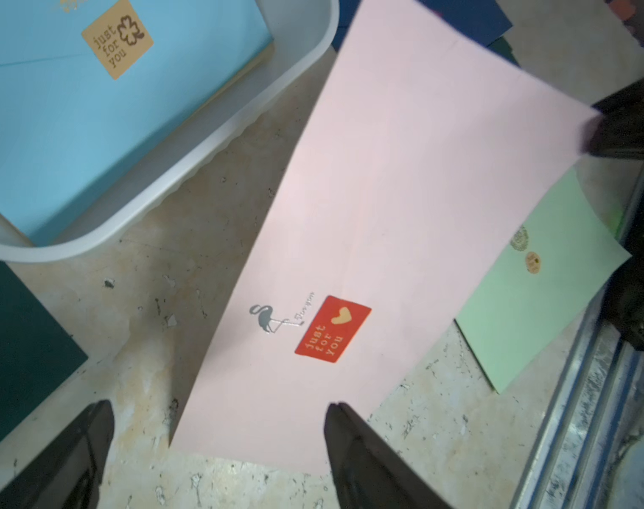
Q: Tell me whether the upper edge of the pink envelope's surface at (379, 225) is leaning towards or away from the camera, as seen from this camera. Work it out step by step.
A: Normal (right, down, forward): [0.38, 0.44, -0.81]
Result: towards
